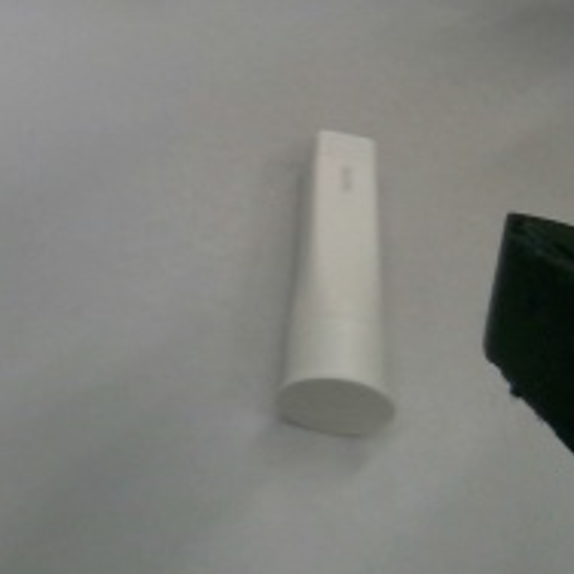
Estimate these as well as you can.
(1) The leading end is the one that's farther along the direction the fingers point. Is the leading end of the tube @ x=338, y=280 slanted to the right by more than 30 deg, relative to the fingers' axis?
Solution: no
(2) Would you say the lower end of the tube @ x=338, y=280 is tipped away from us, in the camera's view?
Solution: no
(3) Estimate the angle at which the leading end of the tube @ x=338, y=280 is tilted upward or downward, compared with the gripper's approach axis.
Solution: 31 deg up
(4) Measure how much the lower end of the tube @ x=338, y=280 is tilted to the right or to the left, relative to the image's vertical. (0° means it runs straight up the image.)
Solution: 2 deg left
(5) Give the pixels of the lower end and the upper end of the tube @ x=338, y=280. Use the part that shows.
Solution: x=333, y=434 and x=342, y=132
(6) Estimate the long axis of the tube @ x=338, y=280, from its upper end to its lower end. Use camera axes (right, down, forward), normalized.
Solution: x=-0.08, y=0.80, z=-0.59
